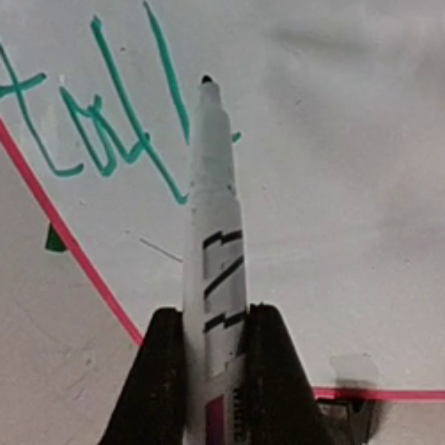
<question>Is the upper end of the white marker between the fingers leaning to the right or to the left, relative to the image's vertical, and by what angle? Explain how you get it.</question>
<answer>Ends: upper (212,77); lower (219,444)
Result: to the left by 1°</answer>
